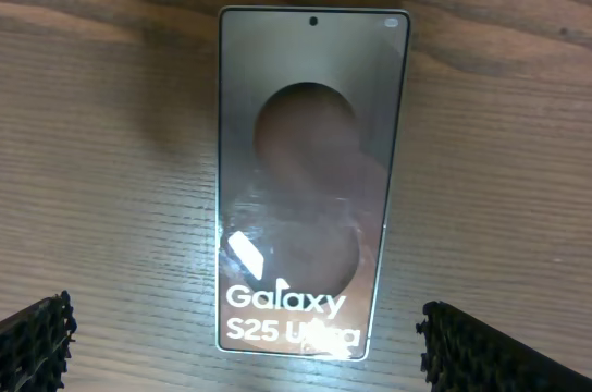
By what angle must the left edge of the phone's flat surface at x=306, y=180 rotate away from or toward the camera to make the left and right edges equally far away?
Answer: turn it away from the camera by 5°
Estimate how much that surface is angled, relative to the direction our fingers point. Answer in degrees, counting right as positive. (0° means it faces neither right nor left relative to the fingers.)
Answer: -3
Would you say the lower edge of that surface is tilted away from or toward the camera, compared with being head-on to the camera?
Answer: away
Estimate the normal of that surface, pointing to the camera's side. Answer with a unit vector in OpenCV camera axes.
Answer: [0.06, 0.25, -0.97]
